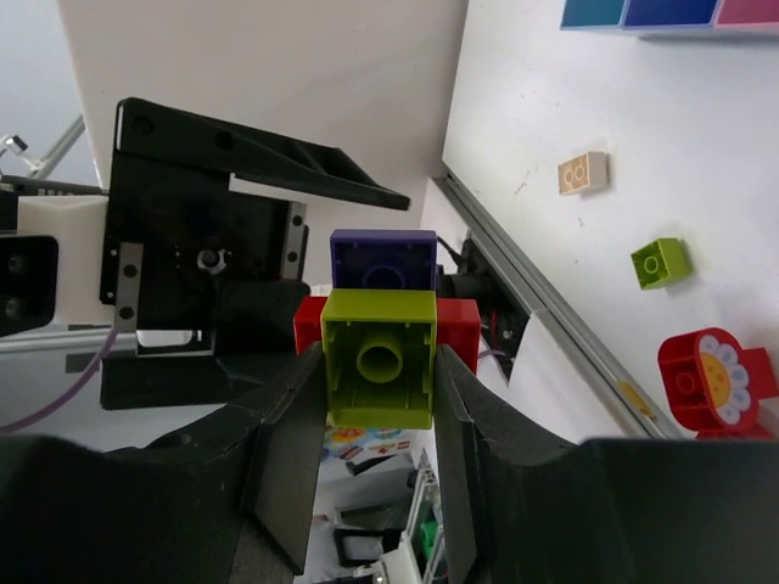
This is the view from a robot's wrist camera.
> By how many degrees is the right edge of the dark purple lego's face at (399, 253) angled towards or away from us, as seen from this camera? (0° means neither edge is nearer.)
4 degrees towards
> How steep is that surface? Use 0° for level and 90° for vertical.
70 degrees
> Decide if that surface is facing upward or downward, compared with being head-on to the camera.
down
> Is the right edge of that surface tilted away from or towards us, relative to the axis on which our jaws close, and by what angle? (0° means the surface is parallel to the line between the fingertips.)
3 degrees towards
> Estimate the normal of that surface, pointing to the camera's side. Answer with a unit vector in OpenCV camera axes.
[-0.08, 0.38, -0.92]
